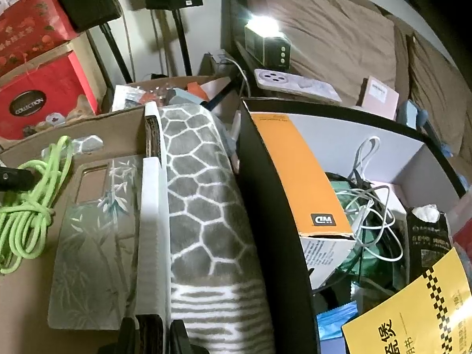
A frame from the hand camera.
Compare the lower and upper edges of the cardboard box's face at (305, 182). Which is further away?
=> upper
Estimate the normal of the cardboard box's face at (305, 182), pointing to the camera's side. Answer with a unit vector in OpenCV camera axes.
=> x=0.05, y=-0.77, z=-0.63
